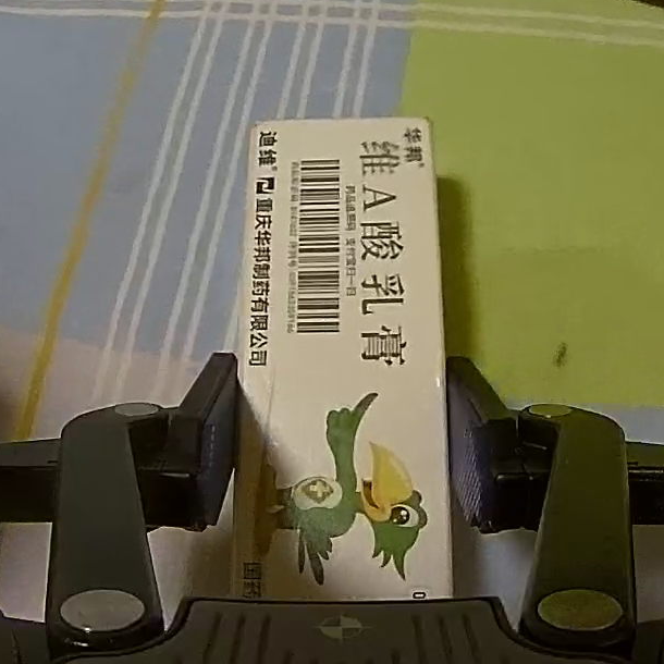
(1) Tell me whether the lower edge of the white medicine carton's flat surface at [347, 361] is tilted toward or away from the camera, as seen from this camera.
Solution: toward
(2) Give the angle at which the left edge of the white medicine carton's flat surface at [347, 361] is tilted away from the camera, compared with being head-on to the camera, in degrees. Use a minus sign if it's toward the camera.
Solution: 2
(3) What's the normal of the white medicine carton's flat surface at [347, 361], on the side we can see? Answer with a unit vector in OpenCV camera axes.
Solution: x=-0.06, y=-0.33, z=-0.94
